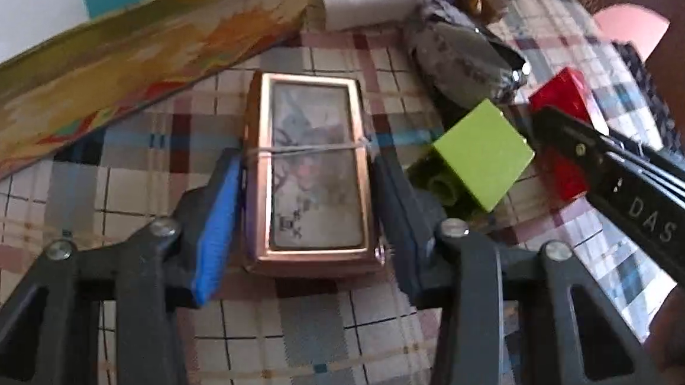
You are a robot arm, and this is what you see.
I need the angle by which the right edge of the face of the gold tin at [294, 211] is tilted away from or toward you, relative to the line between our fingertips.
7° away from me

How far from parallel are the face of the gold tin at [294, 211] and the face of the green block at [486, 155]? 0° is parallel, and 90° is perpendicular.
6°

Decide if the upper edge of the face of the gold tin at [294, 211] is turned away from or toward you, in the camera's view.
away from me

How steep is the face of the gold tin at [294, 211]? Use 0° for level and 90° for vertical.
6°

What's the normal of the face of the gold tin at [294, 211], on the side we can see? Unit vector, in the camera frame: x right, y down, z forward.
(0.21, -0.39, -0.90)

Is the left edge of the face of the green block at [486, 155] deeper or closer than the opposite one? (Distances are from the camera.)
closer

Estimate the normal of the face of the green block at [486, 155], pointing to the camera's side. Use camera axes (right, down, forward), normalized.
(0.26, -0.31, -0.92)

